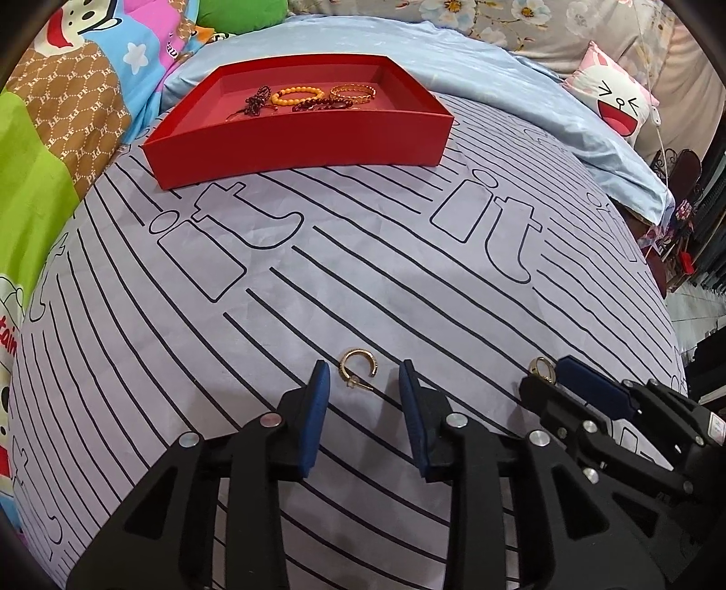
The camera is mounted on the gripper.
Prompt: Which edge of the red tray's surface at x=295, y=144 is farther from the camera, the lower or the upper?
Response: Lower

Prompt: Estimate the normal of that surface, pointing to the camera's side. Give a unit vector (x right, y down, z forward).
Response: x=0.15, y=0.88, z=-0.45

